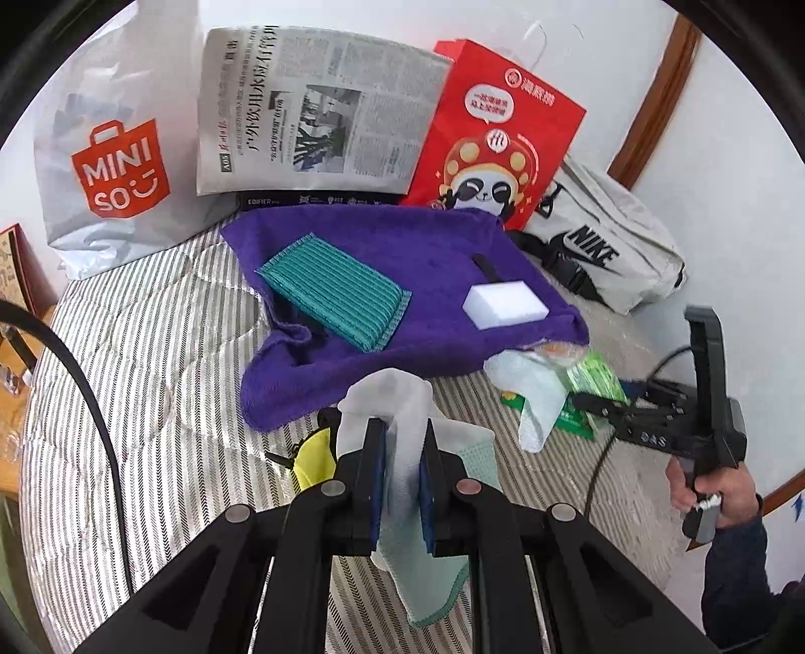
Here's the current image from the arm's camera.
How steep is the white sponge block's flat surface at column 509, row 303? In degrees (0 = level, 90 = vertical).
3°.

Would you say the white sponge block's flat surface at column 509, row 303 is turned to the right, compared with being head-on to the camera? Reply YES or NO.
YES

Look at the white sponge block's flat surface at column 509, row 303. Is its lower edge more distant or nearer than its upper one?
Nearer.

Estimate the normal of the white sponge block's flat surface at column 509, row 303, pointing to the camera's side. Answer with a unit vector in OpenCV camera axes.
(0.24, -0.66, -0.71)

